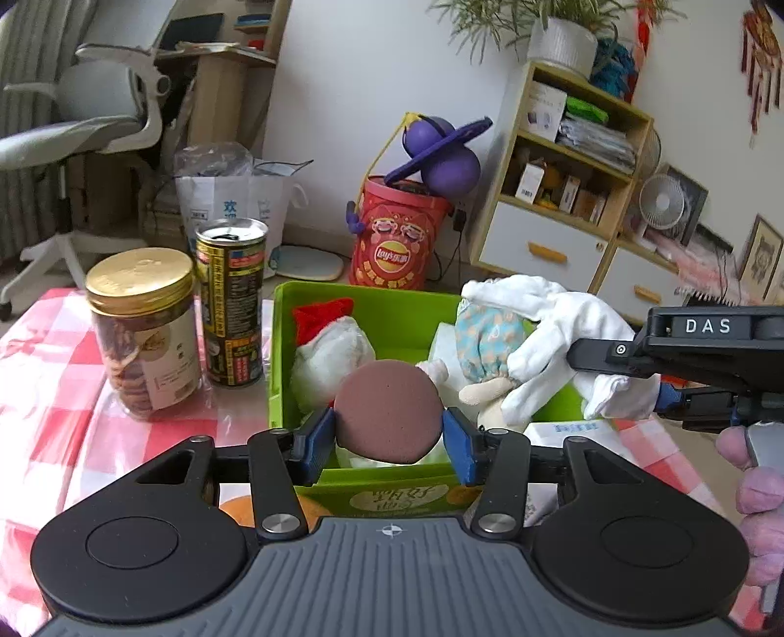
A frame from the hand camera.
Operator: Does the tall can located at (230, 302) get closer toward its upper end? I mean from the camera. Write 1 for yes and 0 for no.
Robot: 1
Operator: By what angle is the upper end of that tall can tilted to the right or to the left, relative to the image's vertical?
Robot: 2° left
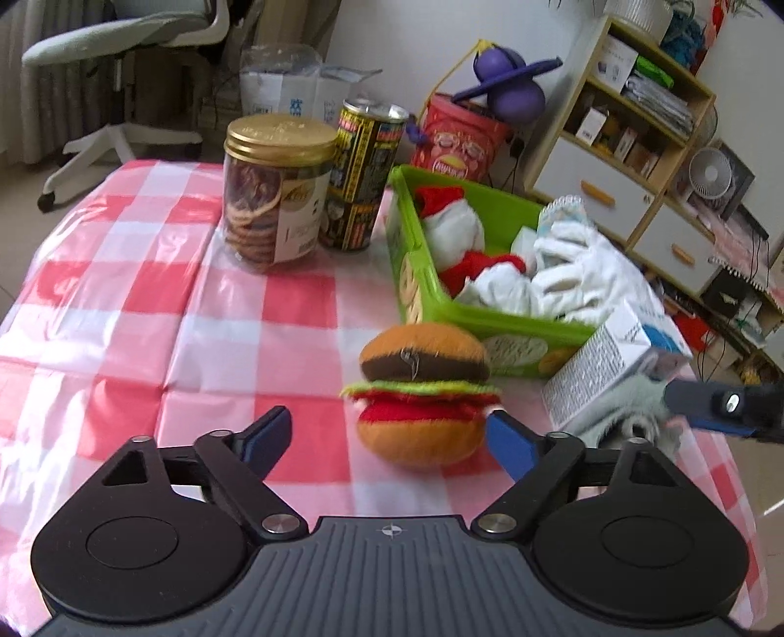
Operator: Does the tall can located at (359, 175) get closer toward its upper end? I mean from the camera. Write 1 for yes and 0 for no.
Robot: 1
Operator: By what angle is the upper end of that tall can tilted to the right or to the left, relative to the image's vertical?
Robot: 12° right
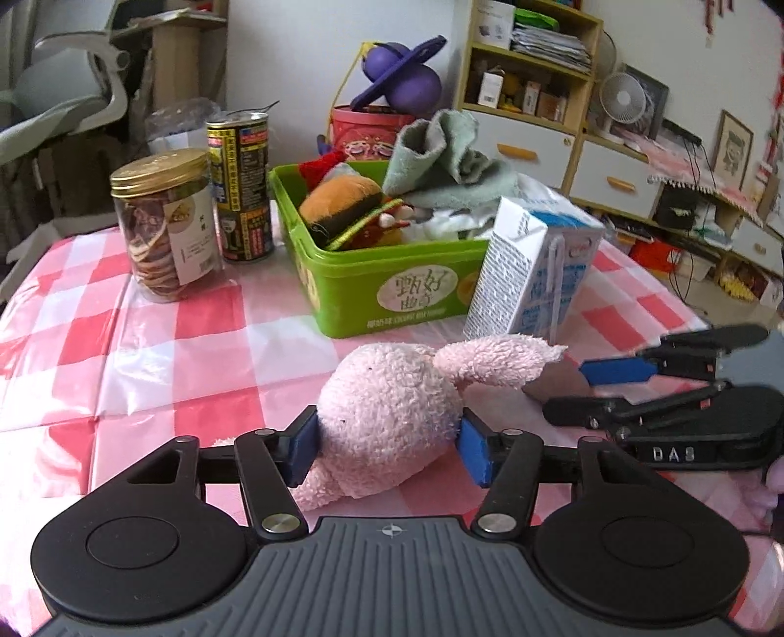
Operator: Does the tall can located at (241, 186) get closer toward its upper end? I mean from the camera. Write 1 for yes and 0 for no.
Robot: 1
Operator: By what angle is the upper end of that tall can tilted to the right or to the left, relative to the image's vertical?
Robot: 5° left
